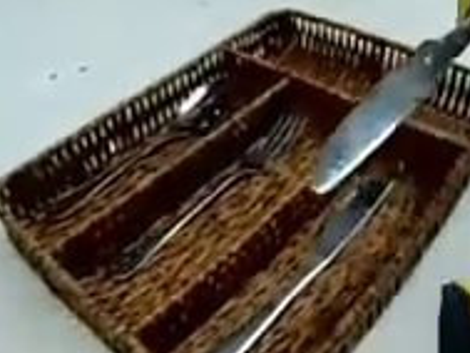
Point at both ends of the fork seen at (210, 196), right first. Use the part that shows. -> (301, 117) and (115, 271)
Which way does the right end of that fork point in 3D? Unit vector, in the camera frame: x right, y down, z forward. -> x=0.66, y=-0.56, z=0.50
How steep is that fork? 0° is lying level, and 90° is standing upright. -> 1°
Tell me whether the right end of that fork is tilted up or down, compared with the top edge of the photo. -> Up
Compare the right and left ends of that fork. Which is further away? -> Right
